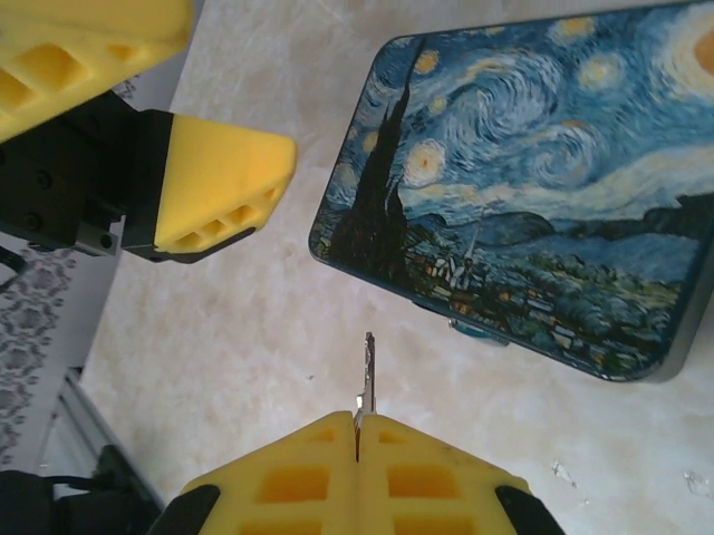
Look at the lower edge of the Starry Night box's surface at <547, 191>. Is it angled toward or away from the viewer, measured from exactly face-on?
toward

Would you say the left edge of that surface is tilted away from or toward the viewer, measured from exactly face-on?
away

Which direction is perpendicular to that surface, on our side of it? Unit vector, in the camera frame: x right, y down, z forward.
[-0.65, -0.22, -0.73]

